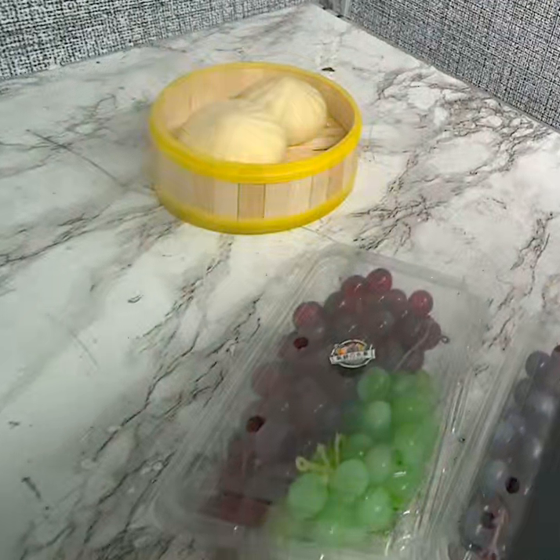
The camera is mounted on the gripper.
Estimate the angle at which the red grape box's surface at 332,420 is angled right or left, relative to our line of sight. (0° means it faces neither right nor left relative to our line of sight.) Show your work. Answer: Normal (right, down, forward): [0.12, -0.60, -0.79]
Result: right by 10°
